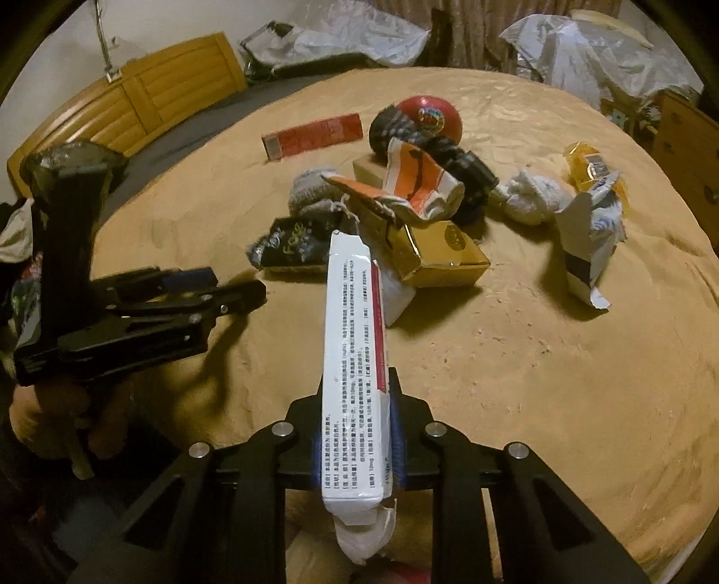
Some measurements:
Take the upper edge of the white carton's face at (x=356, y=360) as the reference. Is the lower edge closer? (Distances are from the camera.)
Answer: yes
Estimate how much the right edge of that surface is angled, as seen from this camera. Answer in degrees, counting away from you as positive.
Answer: 1
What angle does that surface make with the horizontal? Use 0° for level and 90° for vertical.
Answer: 10°
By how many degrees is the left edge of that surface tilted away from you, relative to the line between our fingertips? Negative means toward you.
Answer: -2
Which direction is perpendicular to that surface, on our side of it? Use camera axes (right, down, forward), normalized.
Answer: (0.03, -0.60, -0.80)
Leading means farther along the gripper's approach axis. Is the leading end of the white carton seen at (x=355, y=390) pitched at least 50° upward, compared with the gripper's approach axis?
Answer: no
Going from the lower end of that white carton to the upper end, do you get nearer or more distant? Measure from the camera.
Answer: more distant
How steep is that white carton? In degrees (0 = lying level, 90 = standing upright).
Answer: 2°
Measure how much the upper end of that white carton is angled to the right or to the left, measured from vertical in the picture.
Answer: 0°
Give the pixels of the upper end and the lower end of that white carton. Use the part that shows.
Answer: (x=356, y=230) and (x=355, y=547)
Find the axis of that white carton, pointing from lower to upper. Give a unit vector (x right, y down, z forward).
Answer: (0.00, -0.80, 0.60)
